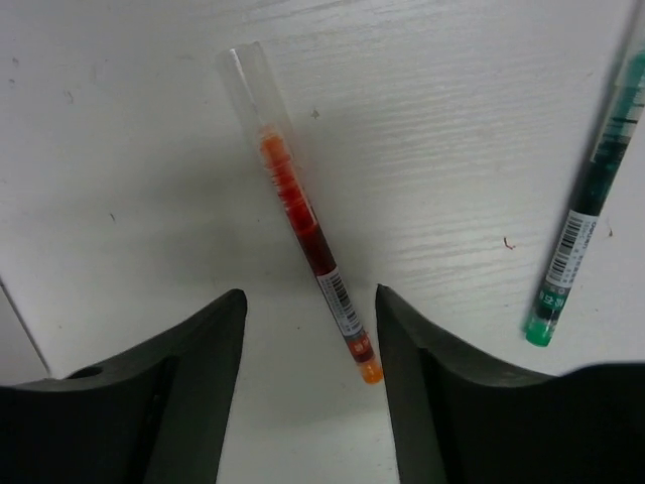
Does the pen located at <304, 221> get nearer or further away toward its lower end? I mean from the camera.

Further away.

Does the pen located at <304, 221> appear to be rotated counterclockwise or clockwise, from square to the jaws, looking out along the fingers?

Counterclockwise.

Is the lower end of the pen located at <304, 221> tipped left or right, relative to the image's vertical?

Right.

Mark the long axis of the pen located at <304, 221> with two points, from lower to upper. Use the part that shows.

<373, 384> and <232, 48>

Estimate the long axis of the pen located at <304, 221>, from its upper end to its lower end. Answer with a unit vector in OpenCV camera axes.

(0.37, 0.88, 0.29)

